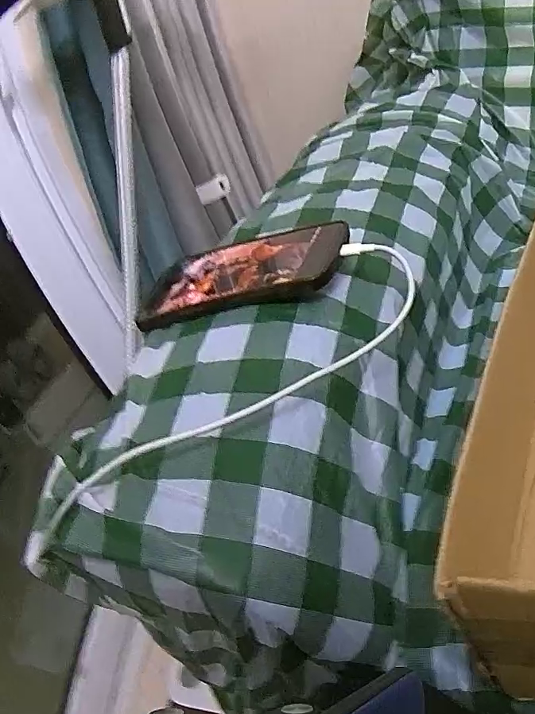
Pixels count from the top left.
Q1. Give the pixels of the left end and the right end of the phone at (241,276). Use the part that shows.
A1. (134,312) and (351,248)

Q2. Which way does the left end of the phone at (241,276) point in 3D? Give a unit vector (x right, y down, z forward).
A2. (-0.91, 0.18, 0.39)

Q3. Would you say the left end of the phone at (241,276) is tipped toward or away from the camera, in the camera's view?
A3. away from the camera

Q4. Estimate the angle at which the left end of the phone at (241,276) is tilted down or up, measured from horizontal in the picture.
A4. down by 16°

